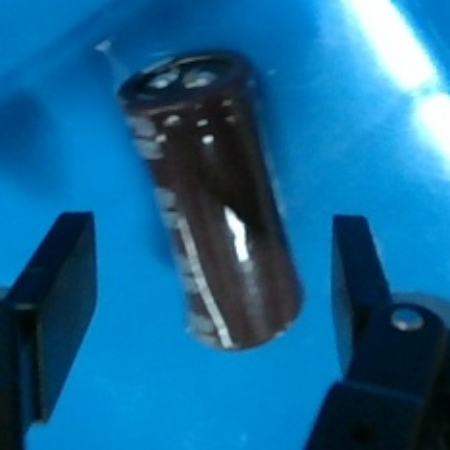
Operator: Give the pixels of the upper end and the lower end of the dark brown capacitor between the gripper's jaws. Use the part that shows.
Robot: x=177, y=56 and x=259, y=346
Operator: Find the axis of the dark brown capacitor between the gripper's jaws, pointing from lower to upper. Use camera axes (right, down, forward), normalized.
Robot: x=-0.25, y=-0.84, z=-0.48
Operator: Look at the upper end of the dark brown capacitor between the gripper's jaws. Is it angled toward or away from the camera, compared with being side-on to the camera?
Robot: toward
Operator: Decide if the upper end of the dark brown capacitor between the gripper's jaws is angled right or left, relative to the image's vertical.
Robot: left
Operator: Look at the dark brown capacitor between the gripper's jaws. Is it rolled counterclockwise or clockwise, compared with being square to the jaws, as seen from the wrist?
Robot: counterclockwise
